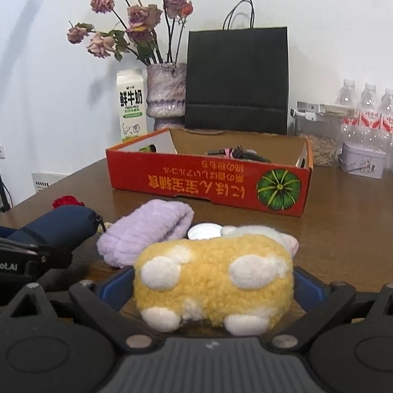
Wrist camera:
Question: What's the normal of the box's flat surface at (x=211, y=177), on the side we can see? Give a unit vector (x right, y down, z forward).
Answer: [-0.39, 0.44, -0.81]

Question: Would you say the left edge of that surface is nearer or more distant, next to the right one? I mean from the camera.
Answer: more distant

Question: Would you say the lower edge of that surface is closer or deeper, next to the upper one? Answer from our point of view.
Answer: deeper

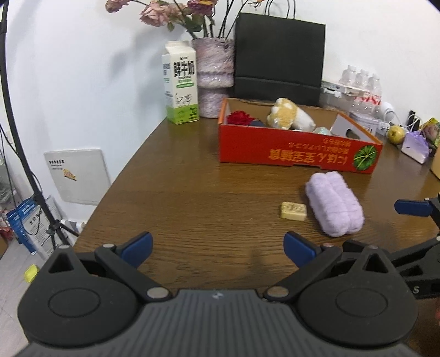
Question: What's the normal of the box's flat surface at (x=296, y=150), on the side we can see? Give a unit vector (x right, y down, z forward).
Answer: [-0.08, 0.59, -0.80]

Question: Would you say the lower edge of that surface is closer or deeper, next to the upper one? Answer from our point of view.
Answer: deeper

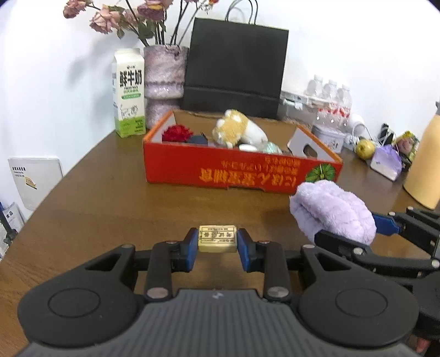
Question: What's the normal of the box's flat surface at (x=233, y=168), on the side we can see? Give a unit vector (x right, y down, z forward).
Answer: [0.02, 0.55, -0.83]

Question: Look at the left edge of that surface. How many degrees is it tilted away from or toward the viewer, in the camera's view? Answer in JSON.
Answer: {"direction": "toward", "degrees": 5}

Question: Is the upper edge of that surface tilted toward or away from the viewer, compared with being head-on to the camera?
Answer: toward

